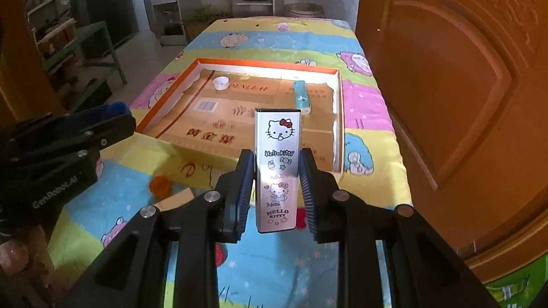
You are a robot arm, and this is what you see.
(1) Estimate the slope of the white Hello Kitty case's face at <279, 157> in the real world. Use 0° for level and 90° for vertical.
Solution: 46 degrees
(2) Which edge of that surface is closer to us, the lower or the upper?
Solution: upper
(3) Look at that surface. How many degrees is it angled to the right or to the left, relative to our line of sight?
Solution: right by 11 degrees
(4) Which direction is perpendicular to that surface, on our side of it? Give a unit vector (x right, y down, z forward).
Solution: (0.17, 0.16, -0.97)
